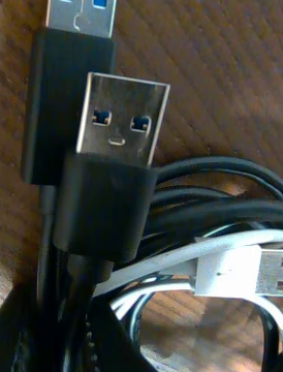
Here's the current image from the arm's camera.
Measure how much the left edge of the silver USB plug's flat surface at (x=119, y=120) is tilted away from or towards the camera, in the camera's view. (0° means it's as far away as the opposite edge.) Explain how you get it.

Normal (right, down, forward): [0.21, 0.23, -0.95]
Result: 9° towards.

